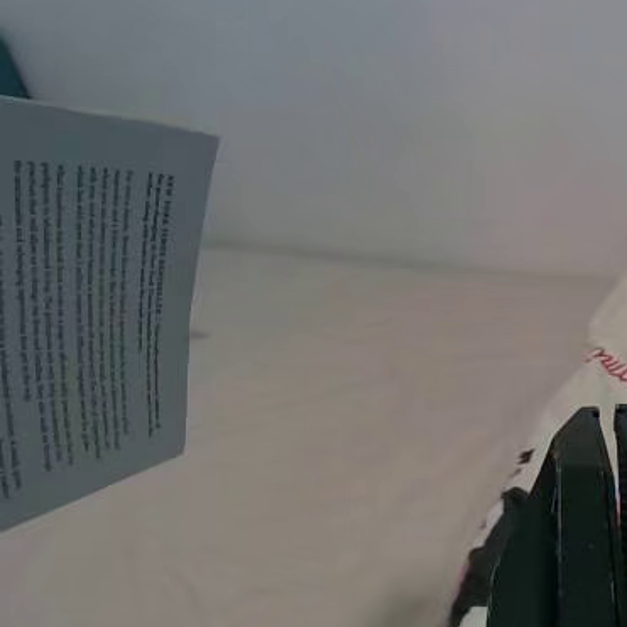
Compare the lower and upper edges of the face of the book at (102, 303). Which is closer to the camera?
upper
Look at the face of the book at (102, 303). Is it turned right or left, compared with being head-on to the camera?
right
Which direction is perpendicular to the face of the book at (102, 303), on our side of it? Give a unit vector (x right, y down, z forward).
x=0.77, y=0.33, z=-0.54
